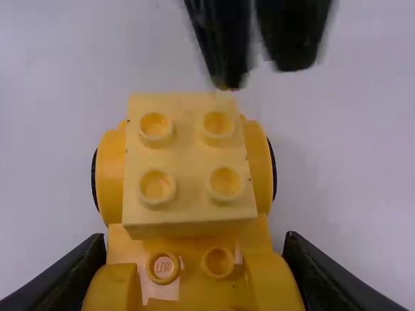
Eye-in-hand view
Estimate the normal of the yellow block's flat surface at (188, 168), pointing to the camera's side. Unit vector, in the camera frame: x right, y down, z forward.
[0.10, -0.37, -0.92]
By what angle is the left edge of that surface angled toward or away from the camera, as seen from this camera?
Toward by 2 deg.
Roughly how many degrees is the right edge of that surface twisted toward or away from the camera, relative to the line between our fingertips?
Away by 4 deg.
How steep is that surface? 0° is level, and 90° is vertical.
7 deg.
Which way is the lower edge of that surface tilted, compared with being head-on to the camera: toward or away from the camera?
Toward.
